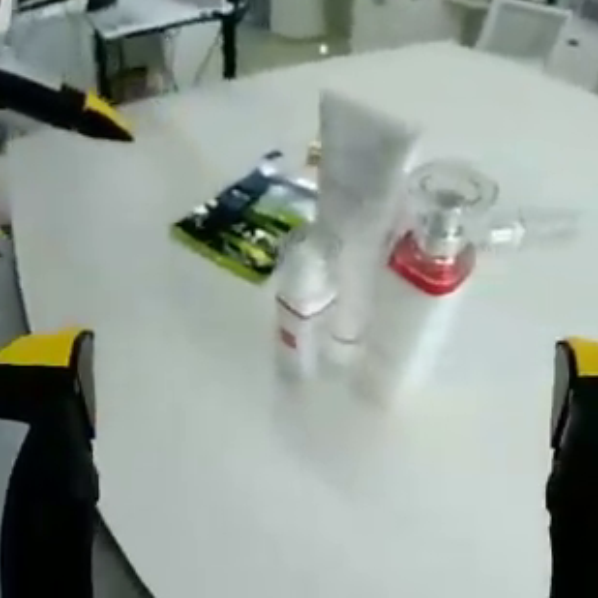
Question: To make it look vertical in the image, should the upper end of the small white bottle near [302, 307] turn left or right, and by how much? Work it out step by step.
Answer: Ends: upper [304, 235]; lower [300, 378]
Result: turn it left by 2 deg

